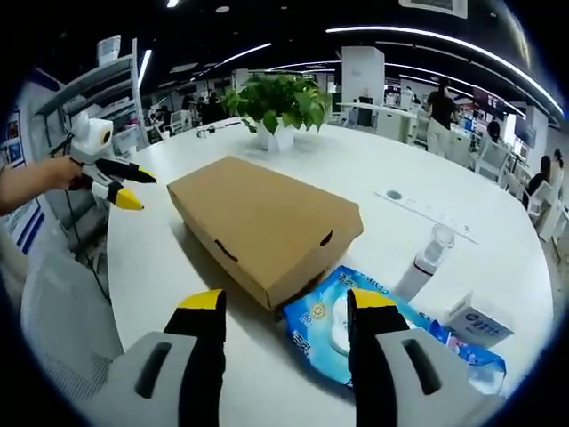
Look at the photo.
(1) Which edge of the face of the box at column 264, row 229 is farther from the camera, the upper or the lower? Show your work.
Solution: Normal (right, down, forward): (-0.07, -0.78, -0.62)
Result: upper
